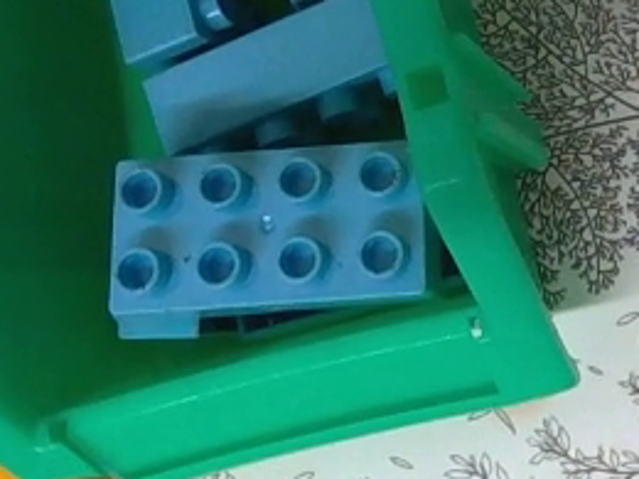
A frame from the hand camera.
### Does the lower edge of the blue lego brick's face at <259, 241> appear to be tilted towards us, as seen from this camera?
Yes

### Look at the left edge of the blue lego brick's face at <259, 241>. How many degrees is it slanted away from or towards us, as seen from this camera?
Away by 20 degrees

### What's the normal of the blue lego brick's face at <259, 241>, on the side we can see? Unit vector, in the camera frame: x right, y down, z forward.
(-0.29, -0.16, -0.94)

